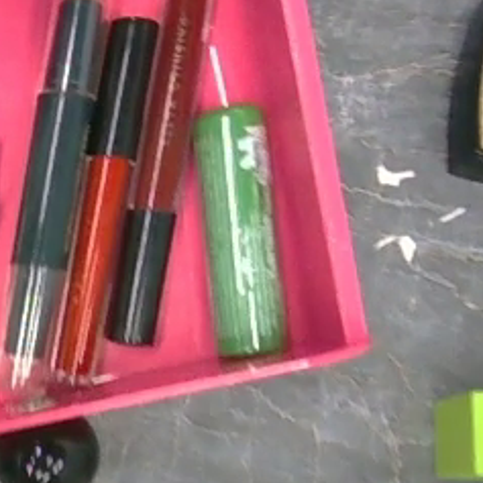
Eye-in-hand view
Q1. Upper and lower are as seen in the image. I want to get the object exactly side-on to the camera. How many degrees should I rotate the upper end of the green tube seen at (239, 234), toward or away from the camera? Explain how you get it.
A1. Ends: upper (223, 108); lower (253, 355)
Axis, lower to upper (right, down, forward): [-0.15, -0.99, 0.02]
Result: Turn it toward the camera by 1 degree

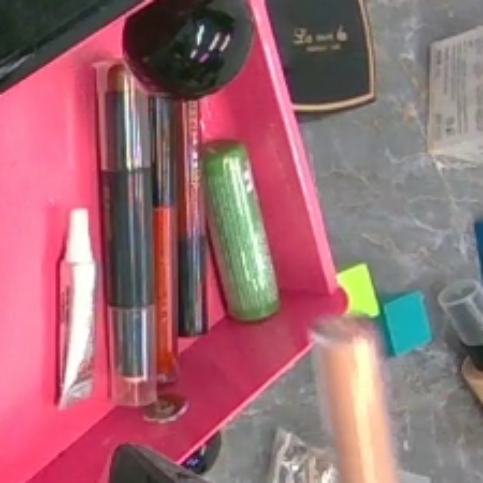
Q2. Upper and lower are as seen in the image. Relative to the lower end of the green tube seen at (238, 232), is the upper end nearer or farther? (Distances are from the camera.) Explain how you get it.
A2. Ends: upper (221, 142); lower (254, 321)
Axis, lower to upper (right, down, forward): [-0.18, -0.91, -0.37]
Result: Nearer

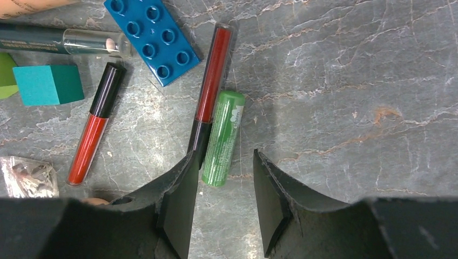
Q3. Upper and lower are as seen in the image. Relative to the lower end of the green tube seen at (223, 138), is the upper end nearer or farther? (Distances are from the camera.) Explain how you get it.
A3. Ends: upper (234, 92); lower (212, 185)
Axis, lower to upper (right, down, forward): [0.22, -0.94, -0.26]
Result: Nearer

